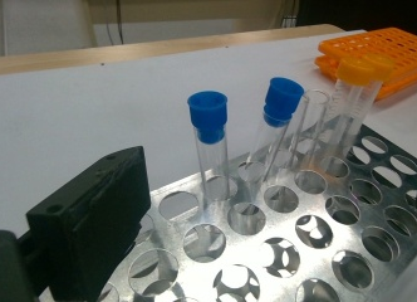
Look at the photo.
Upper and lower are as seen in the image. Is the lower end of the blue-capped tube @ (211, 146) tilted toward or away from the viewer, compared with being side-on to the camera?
Away

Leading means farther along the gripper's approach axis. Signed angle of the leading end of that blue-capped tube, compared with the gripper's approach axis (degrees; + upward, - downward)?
-58

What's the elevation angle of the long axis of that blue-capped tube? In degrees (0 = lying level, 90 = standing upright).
80 deg

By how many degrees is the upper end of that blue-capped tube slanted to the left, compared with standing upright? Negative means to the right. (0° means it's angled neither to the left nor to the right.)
6

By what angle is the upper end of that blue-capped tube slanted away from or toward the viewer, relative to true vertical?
8 deg toward

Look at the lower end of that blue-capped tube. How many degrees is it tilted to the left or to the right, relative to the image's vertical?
5 deg right

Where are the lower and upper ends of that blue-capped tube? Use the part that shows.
(216, 200) and (206, 91)

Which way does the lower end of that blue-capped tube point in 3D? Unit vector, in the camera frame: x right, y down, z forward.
(0.07, 0.64, 0.77)

